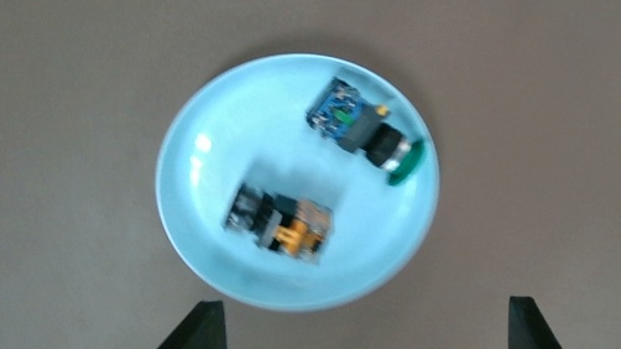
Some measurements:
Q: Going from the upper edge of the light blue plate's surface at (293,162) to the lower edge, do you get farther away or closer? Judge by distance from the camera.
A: farther away
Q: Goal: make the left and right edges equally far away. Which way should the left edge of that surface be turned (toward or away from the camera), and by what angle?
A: 0°
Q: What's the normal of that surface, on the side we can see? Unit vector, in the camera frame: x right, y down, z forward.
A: (0.03, 0.36, -0.93)
